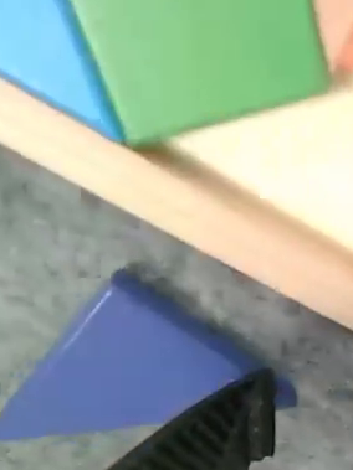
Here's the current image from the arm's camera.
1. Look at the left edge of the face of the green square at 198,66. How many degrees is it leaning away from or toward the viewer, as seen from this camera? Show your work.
Normal (right, down, forward): [-0.22, 0.32, -0.92]
Result: away from the viewer by 11 degrees
